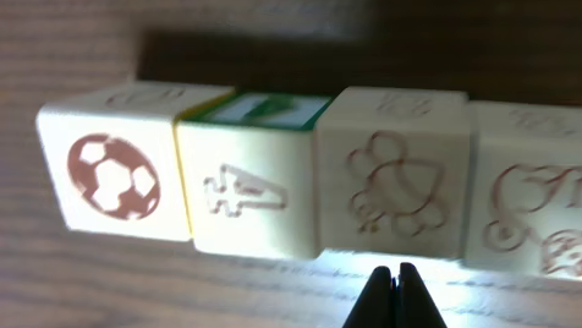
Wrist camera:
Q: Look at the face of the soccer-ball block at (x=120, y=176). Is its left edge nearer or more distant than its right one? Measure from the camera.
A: More distant
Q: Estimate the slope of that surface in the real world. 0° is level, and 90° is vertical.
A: 2 degrees
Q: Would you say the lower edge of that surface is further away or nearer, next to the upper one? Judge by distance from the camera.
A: Further away
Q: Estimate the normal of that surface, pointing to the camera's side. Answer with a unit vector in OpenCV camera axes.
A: x=-0.35, y=0.35, z=-0.87
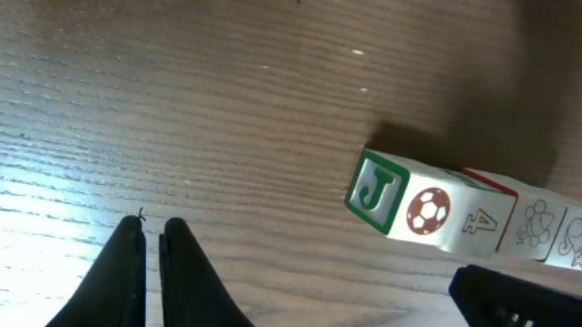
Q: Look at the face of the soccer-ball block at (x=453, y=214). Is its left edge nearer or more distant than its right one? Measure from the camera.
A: Nearer
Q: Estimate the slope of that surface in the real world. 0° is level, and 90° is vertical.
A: 1 degree
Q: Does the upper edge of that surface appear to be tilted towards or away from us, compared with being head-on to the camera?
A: Towards
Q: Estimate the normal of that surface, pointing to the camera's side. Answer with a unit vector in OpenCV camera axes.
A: x=0.48, y=0.33, z=-0.81
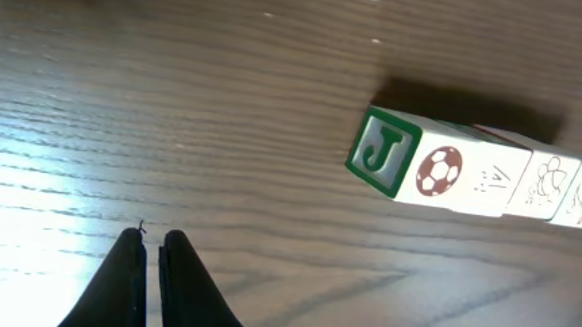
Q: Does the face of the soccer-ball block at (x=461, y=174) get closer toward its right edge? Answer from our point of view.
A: No
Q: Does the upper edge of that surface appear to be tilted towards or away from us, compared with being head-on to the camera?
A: Towards
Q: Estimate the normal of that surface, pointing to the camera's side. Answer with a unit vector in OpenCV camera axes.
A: x=0.50, y=0.41, z=-0.76
